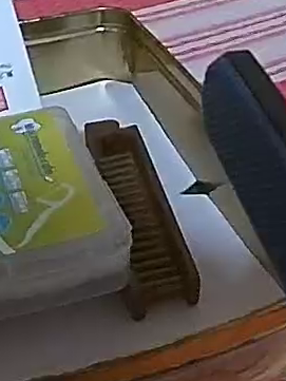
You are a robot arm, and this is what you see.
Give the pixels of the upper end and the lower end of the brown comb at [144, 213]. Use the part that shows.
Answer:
[109, 116] and [177, 310]
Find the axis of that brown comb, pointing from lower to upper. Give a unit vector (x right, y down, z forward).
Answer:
x=-0.25, y=-0.67, z=0.70
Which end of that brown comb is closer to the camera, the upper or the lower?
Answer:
the lower end
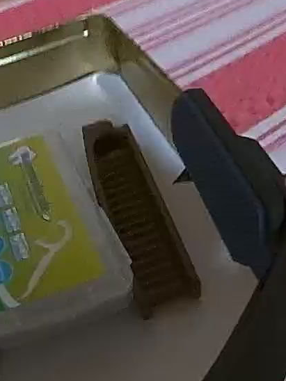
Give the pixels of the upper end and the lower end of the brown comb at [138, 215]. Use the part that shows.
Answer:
[96, 121] and [179, 307]
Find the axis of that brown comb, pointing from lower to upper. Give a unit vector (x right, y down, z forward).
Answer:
x=-0.37, y=-0.76, z=0.54
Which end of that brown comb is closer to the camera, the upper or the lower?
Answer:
the lower end
